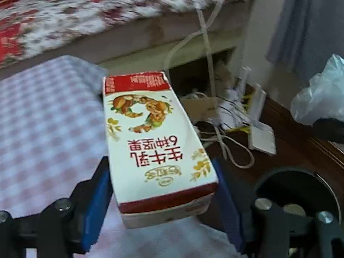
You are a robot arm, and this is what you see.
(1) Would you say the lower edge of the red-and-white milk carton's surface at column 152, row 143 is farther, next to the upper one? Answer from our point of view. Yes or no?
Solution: No
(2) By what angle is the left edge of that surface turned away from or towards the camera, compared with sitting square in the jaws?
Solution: 1° towards
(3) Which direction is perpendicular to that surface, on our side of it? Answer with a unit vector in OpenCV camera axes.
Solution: [0.06, -0.64, -0.77]
